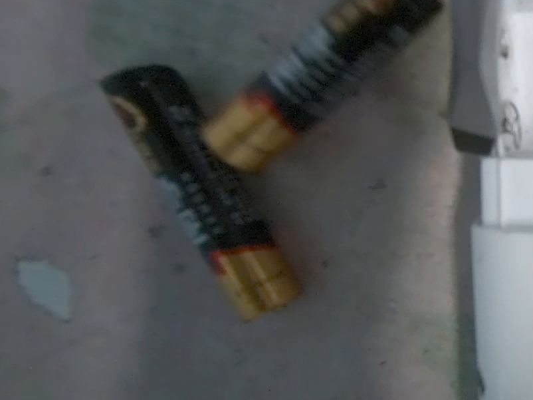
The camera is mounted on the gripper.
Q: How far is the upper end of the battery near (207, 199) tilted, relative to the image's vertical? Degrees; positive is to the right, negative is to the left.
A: -30
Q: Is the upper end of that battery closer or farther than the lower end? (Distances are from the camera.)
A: farther
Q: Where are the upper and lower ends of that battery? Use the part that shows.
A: (129, 68) and (272, 310)
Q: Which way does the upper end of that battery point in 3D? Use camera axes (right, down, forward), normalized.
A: x=-0.42, y=-0.89, z=0.17
